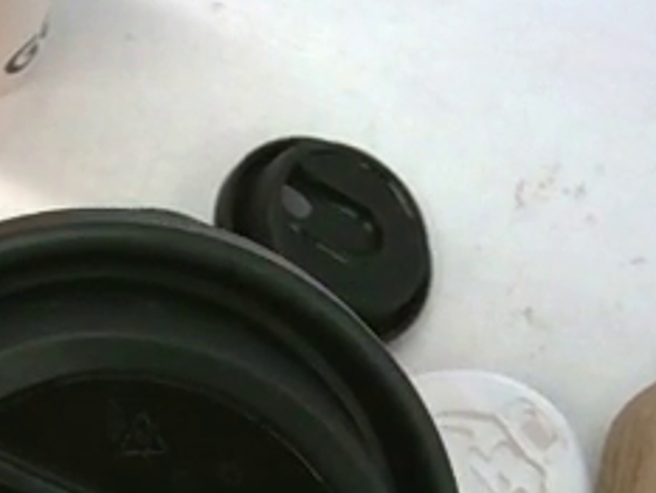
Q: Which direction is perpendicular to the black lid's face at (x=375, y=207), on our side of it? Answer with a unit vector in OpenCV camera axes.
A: (0.41, -0.42, -0.81)
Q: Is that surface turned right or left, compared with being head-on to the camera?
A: Right
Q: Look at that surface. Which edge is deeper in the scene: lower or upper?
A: Upper
